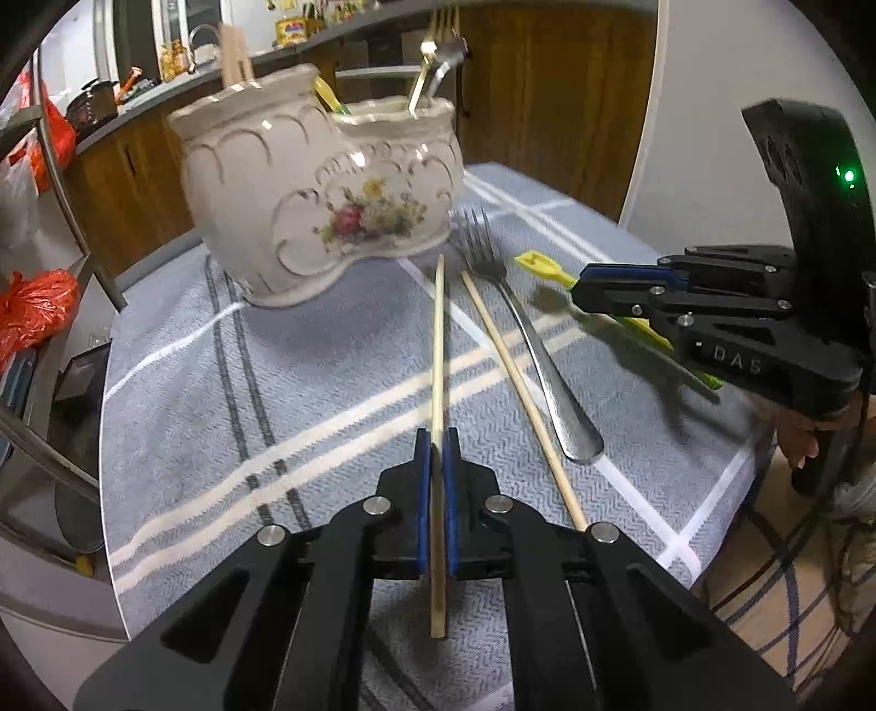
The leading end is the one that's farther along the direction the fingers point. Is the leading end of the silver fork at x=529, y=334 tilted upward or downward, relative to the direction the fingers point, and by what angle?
36 degrees up
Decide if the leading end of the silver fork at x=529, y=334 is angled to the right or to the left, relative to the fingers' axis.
left
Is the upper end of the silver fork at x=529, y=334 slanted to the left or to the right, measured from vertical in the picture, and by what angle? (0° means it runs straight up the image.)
28 degrees left
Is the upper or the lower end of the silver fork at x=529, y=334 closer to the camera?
lower
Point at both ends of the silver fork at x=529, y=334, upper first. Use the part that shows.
x=459, y=212 and x=588, y=461
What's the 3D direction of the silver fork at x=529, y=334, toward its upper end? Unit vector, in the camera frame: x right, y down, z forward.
(-0.22, -0.76, 0.61)
